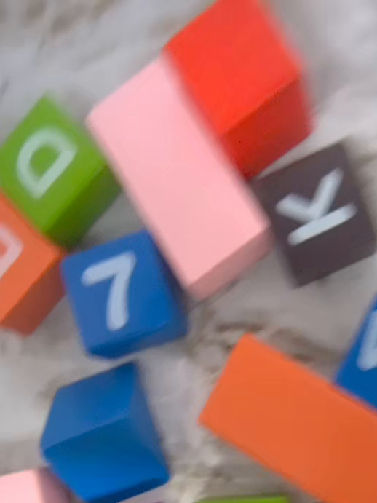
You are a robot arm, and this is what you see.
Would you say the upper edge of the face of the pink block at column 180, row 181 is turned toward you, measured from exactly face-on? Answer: no
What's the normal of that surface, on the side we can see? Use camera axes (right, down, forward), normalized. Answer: (-0.34, -0.31, -0.89)
